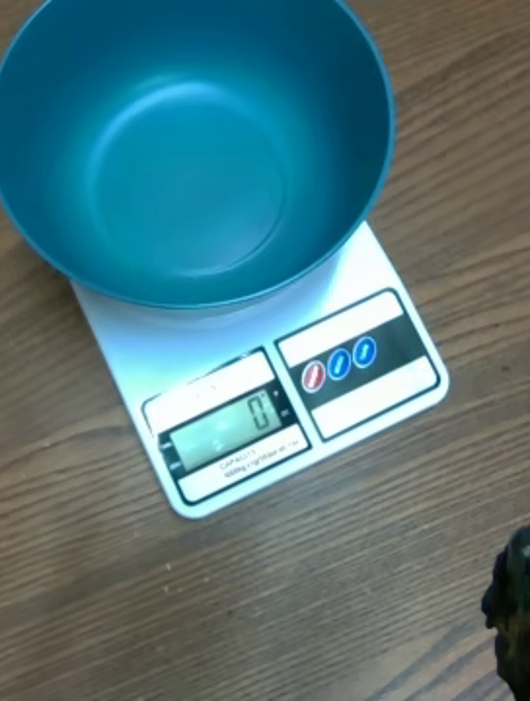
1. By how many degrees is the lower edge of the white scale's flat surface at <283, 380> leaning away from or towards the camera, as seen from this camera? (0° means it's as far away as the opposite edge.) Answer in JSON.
{"direction": "towards", "degrees": 5}
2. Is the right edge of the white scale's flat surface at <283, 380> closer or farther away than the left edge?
Farther away.
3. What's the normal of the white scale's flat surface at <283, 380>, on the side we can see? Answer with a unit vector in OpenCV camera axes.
[0.12, -0.14, -0.98]
